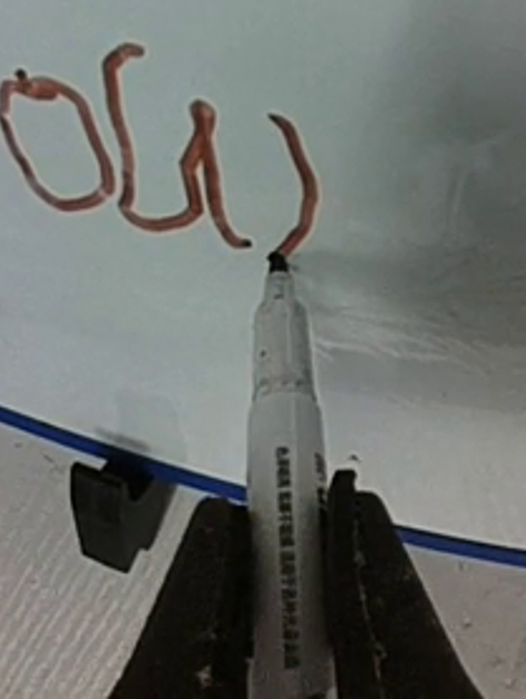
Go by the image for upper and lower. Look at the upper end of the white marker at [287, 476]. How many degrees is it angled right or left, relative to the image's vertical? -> 2 degrees left
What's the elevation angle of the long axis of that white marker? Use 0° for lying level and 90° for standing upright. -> 38 degrees
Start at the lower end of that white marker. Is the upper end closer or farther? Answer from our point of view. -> farther
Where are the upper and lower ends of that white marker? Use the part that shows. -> [280, 254] and [293, 698]
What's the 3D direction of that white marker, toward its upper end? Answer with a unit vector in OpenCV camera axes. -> x=0.00, y=-0.64, z=0.77
